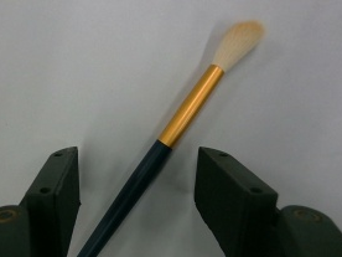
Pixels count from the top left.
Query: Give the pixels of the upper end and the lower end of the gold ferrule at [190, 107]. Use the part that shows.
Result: [219, 67] and [164, 144]
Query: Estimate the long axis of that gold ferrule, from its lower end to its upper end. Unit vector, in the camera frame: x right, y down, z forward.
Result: (0.58, -0.81, 0.08)
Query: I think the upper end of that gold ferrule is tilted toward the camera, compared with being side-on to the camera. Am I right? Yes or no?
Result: no
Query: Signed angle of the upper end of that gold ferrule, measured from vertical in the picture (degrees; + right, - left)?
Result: 36
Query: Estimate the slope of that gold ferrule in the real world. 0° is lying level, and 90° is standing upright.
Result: 2°
